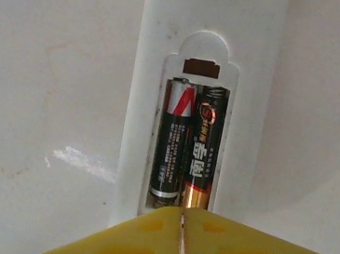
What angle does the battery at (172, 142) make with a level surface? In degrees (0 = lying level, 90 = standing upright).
0°

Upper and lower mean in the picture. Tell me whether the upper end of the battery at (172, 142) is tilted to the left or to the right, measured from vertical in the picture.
right

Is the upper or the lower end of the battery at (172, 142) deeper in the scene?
lower

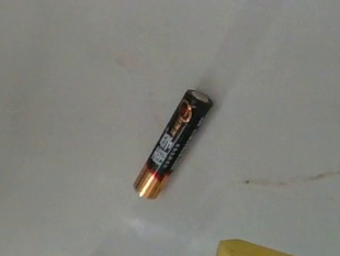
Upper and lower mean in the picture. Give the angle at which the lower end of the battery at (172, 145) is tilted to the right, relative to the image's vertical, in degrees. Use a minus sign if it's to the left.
-30

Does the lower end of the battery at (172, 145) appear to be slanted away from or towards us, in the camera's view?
away

